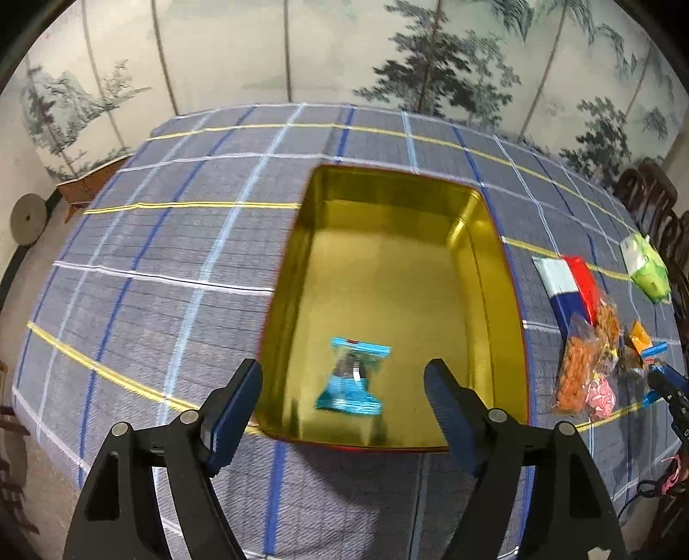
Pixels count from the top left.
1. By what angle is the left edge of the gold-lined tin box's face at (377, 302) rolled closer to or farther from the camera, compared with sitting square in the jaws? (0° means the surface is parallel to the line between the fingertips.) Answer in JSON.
{"direction": "closer", "degrees": 2}
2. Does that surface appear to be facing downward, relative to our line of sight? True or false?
false
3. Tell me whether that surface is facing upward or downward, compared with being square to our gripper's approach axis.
up
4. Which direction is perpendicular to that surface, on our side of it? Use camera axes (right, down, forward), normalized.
x=0.05, y=-0.53, z=-0.85
